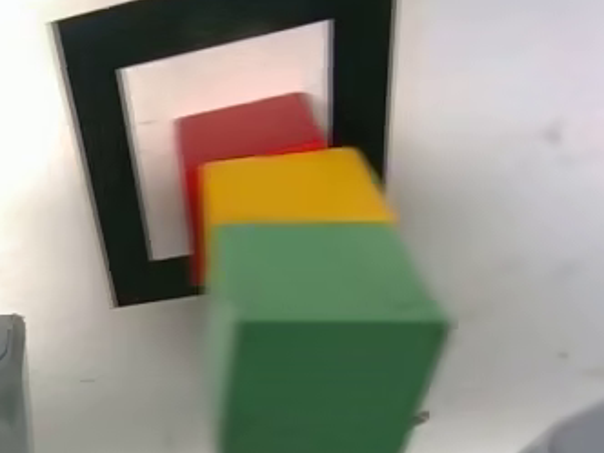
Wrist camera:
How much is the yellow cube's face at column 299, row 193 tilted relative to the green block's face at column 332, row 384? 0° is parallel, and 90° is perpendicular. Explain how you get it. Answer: Normal (right, down, forward): [0.02, -0.89, -0.45]
Other normal: [0.12, 0.43, -0.90]
Result: 88°
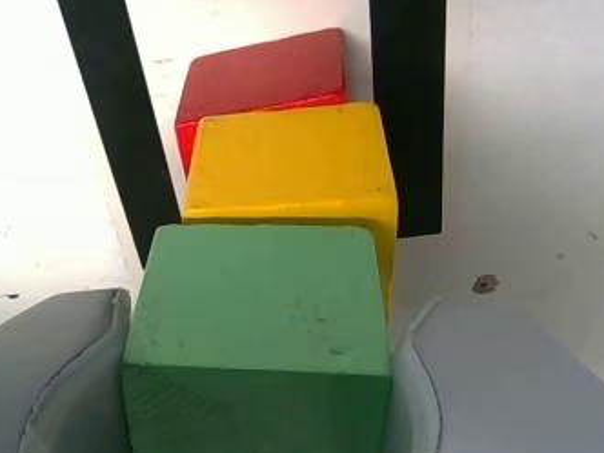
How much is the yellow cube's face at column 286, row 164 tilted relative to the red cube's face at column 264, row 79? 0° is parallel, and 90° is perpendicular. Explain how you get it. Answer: Normal (right, down, forward): [-0.03, -0.81, -0.59]
Other normal: [-0.11, -0.82, -0.57]
Result: 5°
